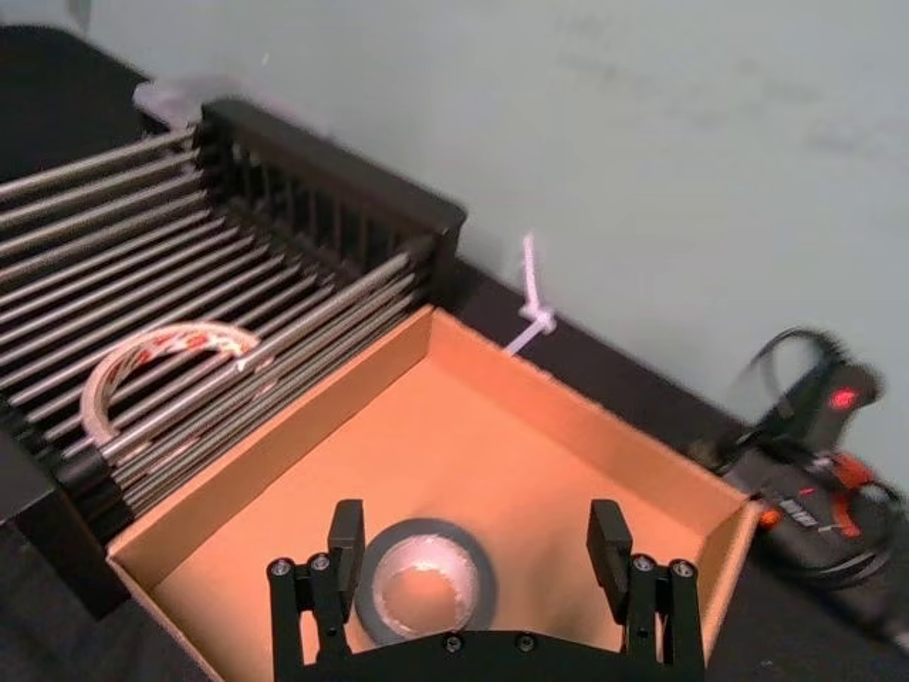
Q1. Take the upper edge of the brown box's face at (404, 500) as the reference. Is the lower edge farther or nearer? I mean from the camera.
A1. nearer

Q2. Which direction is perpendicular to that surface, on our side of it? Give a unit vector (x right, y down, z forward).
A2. x=0.12, y=-0.71, z=-0.69

